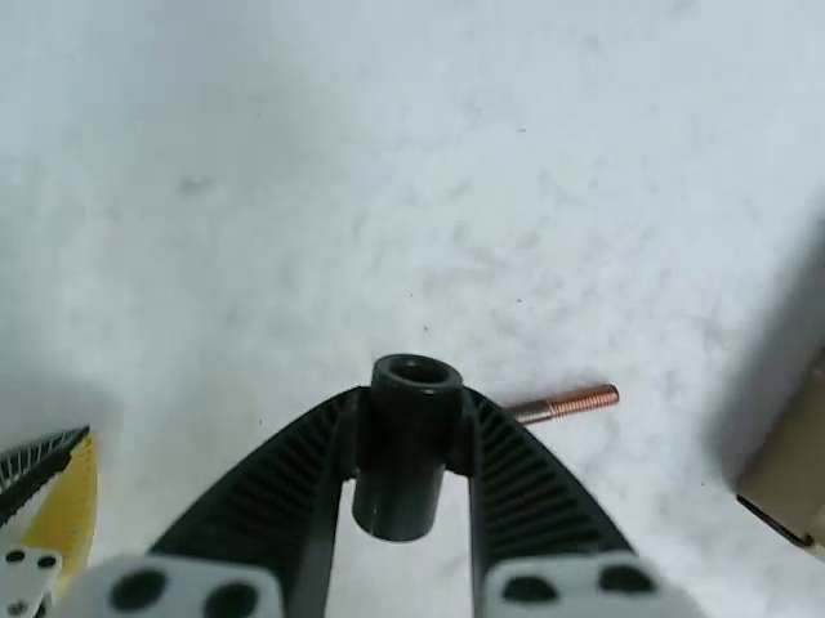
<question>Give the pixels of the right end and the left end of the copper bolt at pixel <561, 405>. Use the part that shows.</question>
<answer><618, 391> and <507, 419></answer>
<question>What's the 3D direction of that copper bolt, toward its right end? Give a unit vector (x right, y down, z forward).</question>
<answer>x=0.96, y=-0.26, z=-0.09</answer>
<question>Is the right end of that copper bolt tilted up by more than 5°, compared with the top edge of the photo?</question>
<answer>yes</answer>
